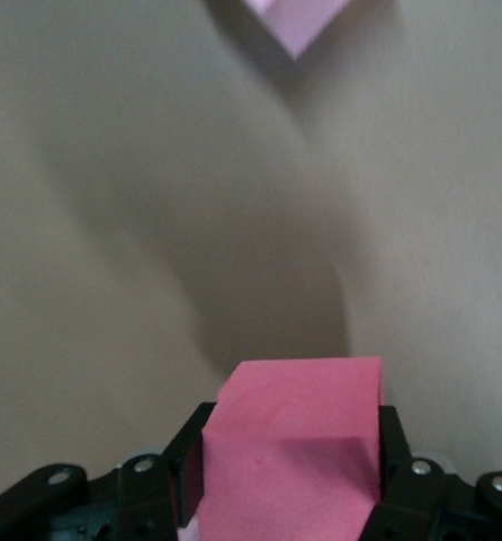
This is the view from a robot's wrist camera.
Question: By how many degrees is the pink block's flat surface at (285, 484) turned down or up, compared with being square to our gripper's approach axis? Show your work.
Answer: Normal (right, down, forward): x=-0.29, y=0.16, z=-0.94
Fingers: x=0.17, y=-0.08, z=0.98
Result: 5 deg down

